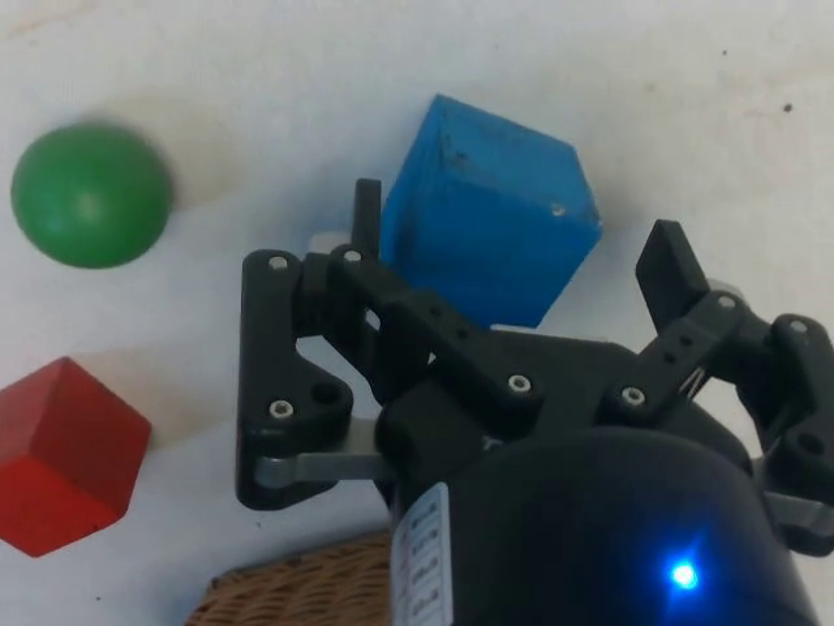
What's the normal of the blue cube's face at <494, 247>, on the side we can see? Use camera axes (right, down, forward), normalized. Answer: (0.05, 0.64, -0.77)
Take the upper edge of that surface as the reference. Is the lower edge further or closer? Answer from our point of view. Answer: Further
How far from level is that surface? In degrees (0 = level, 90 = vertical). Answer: 1 deg
